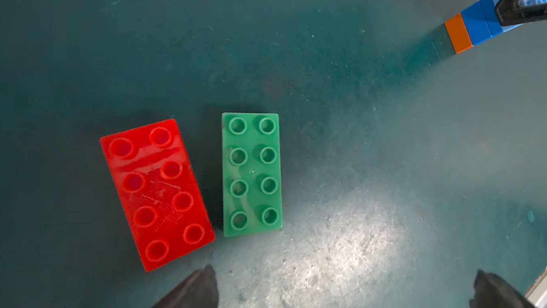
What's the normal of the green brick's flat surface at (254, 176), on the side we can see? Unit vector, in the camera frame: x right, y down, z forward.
[0.13, -0.08, -0.99]
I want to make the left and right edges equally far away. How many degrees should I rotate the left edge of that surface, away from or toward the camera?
Turn it 4° away from the camera
